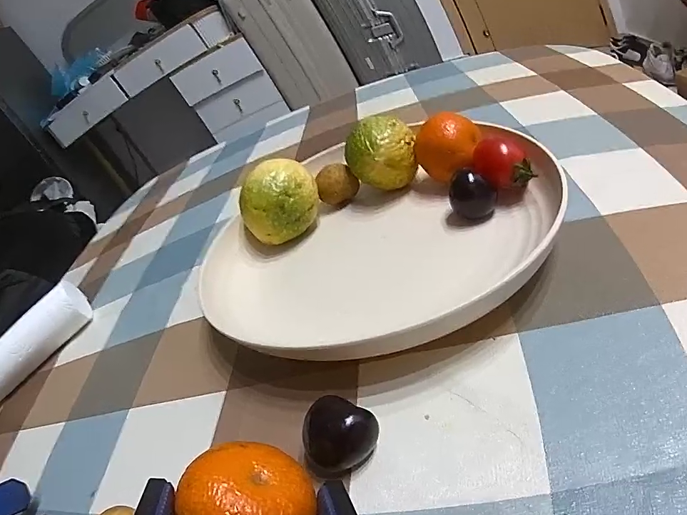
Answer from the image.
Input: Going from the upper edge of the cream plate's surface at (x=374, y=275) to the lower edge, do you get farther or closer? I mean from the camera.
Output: closer
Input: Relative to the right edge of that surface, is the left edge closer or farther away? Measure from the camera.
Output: farther away
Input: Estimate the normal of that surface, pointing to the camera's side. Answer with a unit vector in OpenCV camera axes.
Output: [-0.37, -0.76, -0.53]
